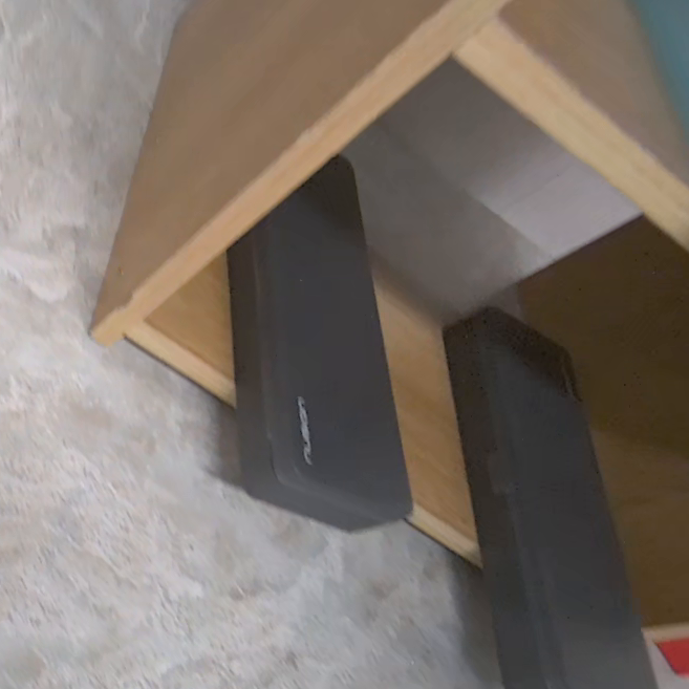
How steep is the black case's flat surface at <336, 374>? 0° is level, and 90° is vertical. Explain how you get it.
Normal (right, down, forward): [0.71, -0.46, -0.53]
Up: [0.73, -0.44, -0.52]
Result: 2°

